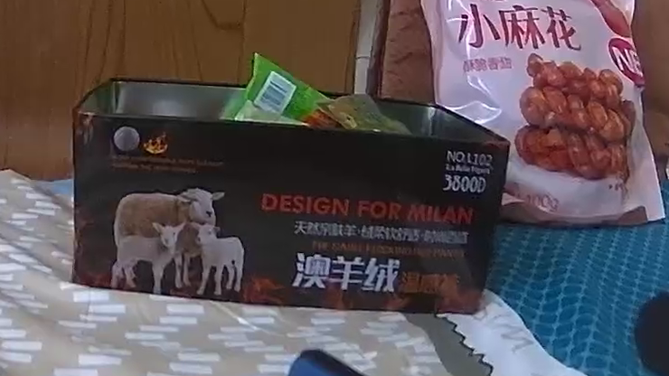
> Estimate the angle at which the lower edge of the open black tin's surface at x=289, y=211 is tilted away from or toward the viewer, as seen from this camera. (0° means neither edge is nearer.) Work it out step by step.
Normal (right, down, forward): x=0.20, y=0.27, z=-0.94
Result: 18° away
